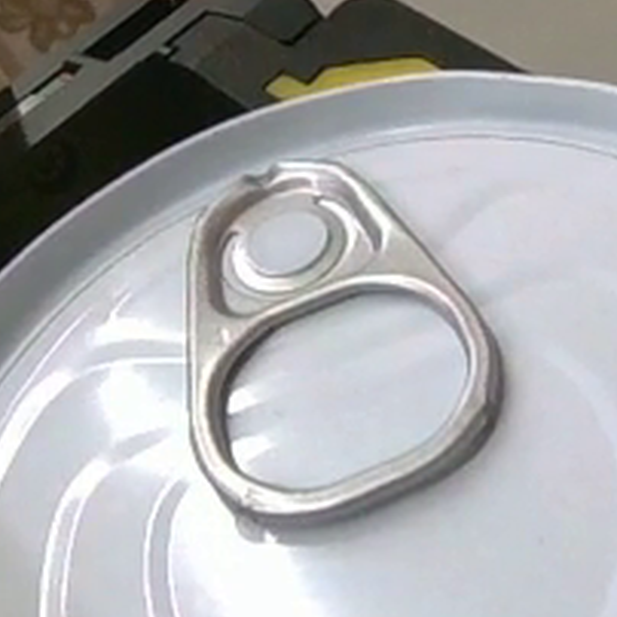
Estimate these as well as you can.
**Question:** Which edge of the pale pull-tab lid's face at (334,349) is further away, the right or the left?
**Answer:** The left edge

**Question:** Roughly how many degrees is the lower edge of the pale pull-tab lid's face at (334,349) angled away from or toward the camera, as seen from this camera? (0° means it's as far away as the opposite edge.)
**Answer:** 31 degrees toward the camera

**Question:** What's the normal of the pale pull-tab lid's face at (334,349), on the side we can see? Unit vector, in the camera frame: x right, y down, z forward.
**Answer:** [-0.33, -0.51, -0.79]

